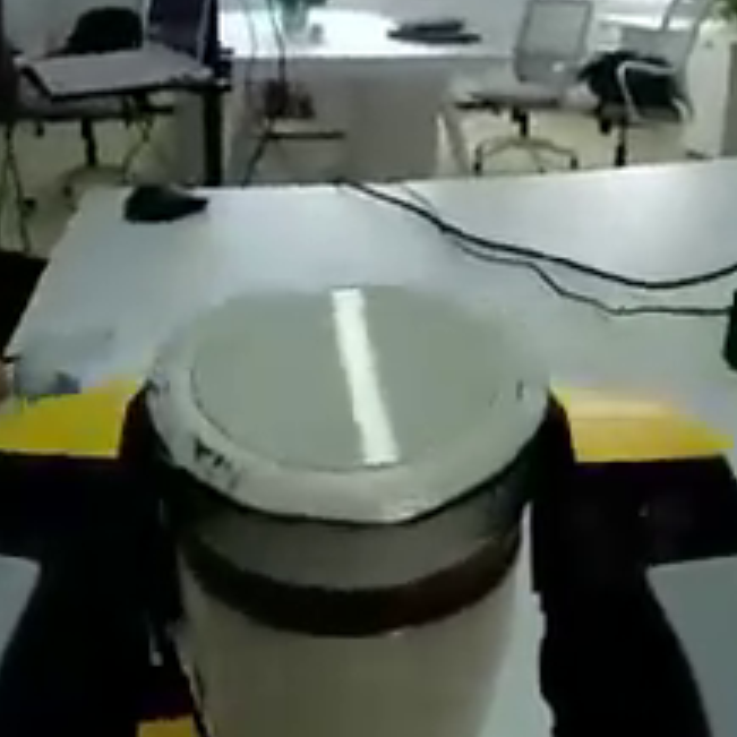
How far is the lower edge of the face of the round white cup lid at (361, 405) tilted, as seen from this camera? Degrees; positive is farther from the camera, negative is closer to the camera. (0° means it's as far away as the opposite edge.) -45
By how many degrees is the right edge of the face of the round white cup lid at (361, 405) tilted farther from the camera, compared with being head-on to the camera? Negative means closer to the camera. 4
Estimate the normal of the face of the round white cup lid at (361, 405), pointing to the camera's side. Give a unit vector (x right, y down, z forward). [0.05, -0.75, -0.66]
